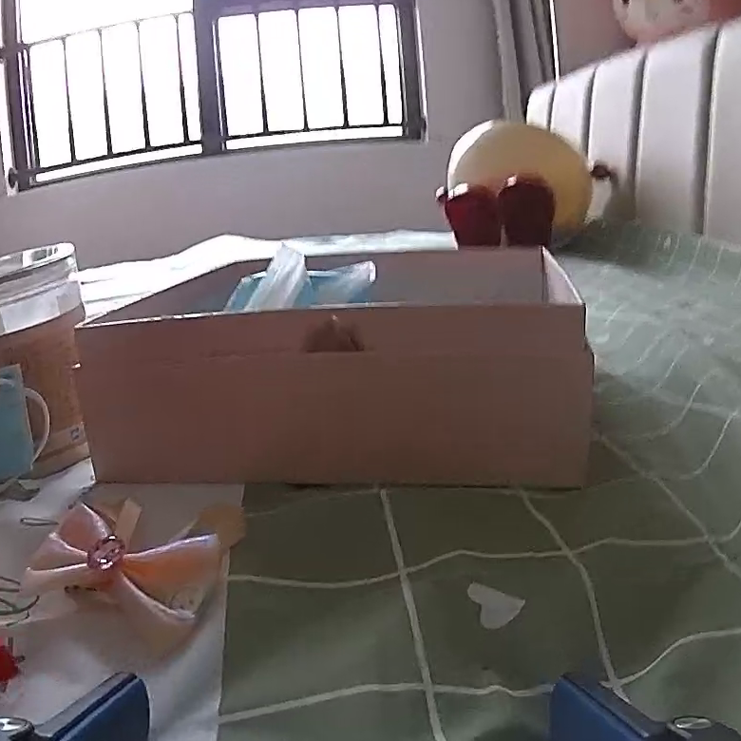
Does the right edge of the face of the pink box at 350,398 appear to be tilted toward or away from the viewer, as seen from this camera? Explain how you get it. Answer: Normal (right, down, forward): x=-0.17, y=0.18, z=-0.97
Result: Toward
